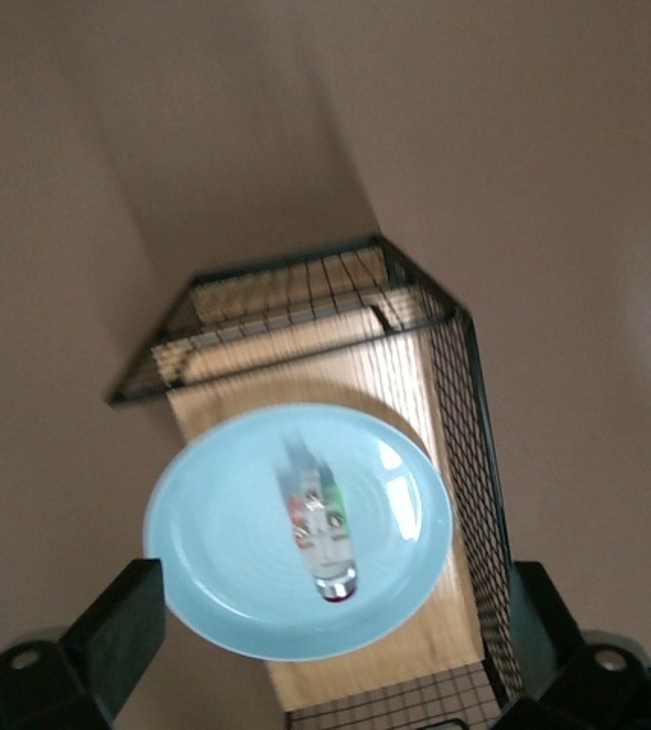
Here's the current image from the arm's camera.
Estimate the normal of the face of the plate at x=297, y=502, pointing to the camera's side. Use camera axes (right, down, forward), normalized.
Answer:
(0.01, 0.34, -0.94)
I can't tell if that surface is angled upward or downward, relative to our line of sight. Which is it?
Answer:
Downward
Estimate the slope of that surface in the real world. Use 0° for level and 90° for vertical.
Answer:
3 degrees
